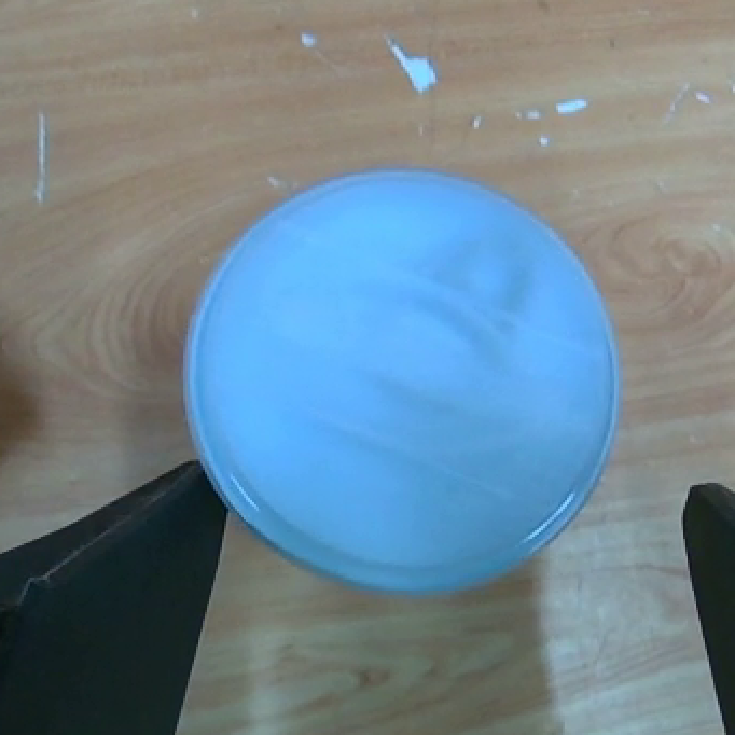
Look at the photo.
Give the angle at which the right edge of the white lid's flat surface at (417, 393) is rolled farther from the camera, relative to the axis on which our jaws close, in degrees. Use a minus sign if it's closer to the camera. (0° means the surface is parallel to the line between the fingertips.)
9
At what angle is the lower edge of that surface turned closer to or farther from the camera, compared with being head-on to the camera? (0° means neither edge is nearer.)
9° closer
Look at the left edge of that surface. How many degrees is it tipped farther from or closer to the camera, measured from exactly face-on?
6° closer
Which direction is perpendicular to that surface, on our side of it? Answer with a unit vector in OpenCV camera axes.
(0.05, -0.18, -0.98)
